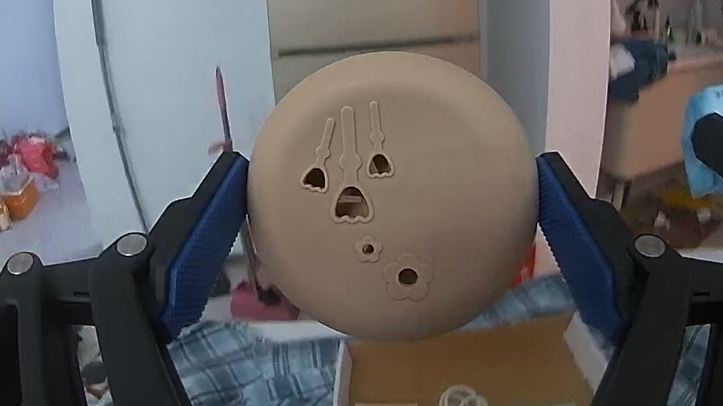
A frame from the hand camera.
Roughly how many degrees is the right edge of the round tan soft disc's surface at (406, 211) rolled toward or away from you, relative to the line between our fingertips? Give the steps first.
Normal (right, down, forward): (-0.11, 0.04, -0.99)
Line between the fingertips: (1.00, 0.01, -0.05)
Result: 3° toward
